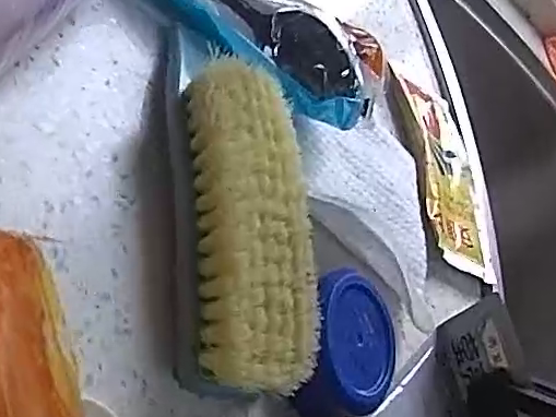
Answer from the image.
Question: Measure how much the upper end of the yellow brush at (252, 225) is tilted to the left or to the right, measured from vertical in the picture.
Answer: 3 deg left

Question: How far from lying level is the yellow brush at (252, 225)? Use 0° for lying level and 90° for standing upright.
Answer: 6 deg

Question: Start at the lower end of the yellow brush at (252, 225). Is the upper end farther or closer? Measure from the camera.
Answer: farther

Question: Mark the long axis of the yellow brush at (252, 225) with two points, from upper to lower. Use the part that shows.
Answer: (233, 56) and (251, 395)

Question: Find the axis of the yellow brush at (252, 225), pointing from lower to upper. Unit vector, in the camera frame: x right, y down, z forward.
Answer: x=-0.07, y=-0.95, z=0.32

